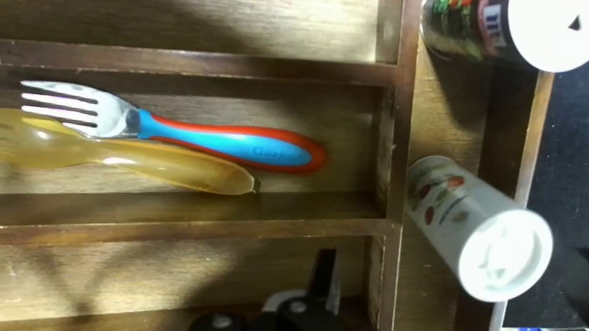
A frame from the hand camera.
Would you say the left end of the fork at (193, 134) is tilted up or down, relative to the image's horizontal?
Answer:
up
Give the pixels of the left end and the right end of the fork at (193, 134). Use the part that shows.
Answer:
(19, 96) and (326, 162)
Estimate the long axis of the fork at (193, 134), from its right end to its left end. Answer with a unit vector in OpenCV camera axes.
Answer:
[-0.98, -0.20, 0.01]
